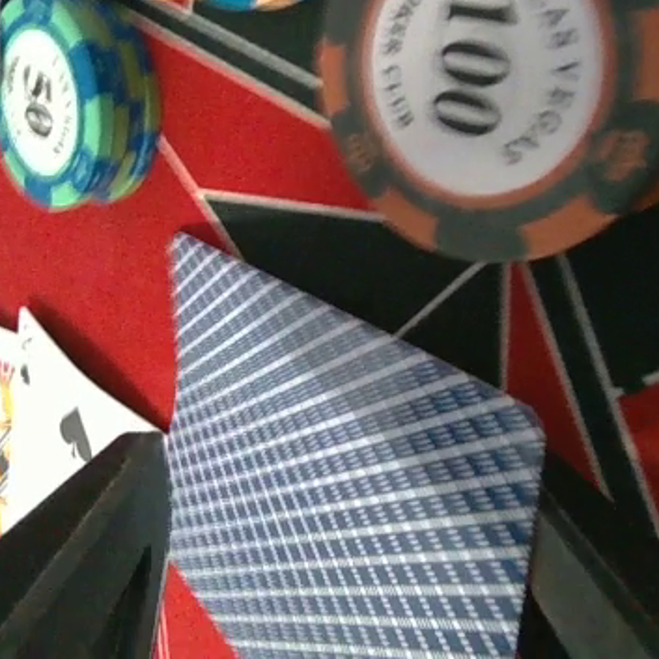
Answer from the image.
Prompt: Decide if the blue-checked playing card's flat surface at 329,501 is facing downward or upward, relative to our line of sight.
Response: Down

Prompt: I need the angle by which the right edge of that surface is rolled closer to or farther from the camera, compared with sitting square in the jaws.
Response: 50° closer

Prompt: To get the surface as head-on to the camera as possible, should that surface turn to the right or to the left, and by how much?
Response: Turn it 52° right

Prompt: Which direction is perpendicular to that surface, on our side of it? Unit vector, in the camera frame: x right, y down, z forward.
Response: [-0.76, 0.15, -0.64]

